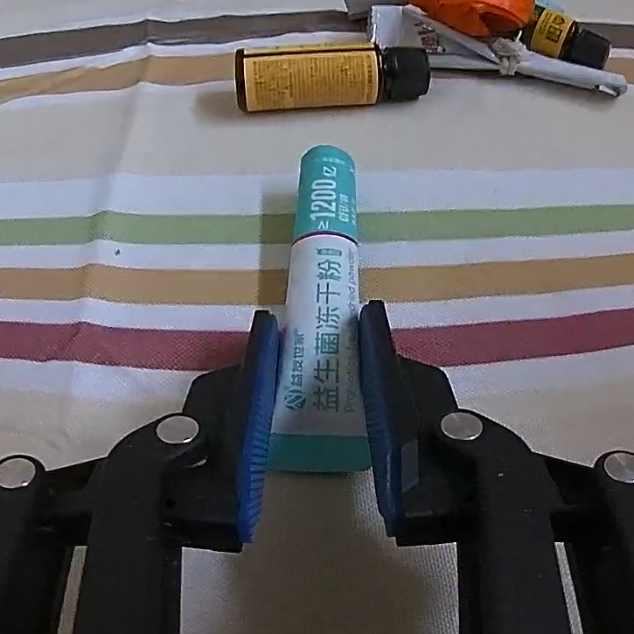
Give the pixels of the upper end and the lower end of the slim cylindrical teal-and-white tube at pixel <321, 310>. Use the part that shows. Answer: <328, 145> and <314, 473>
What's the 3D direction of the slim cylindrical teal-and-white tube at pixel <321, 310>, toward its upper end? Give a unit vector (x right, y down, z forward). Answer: (0.04, -0.82, 0.57)
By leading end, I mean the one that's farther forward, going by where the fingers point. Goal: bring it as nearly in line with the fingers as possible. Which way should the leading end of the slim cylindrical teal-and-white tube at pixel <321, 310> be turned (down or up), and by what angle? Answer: Turn it 27 degrees down
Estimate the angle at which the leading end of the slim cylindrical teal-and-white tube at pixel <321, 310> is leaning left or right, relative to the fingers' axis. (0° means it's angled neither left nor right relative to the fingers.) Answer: 3 degrees right
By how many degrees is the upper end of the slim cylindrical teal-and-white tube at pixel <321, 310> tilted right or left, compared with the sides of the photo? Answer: 2 degrees right
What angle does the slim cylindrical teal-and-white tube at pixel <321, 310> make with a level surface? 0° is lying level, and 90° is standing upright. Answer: 2 degrees
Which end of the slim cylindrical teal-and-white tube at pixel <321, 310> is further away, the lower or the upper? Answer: The upper end
